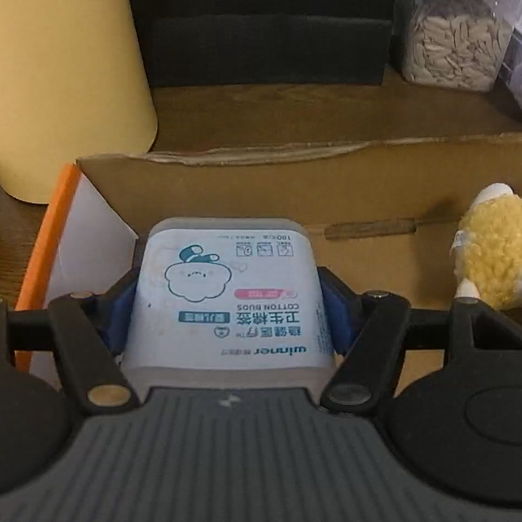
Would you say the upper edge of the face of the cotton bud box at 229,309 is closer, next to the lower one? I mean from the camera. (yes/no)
no
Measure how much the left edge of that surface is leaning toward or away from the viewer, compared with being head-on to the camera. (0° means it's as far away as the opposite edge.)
2 degrees toward
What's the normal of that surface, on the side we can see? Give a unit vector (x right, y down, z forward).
(0.08, -0.59, -0.80)
